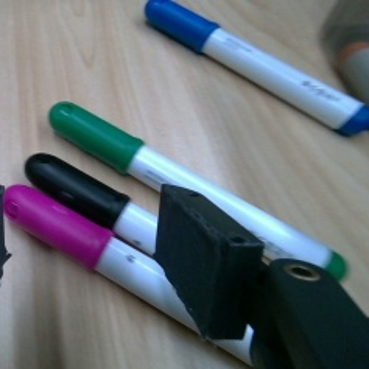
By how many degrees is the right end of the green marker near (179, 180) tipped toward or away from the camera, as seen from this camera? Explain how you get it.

Ends: right (349, 270); left (50, 111)
Axis, left to right (right, down, forward): (0.87, 0.50, 0.04)
Result: Away by 2 degrees

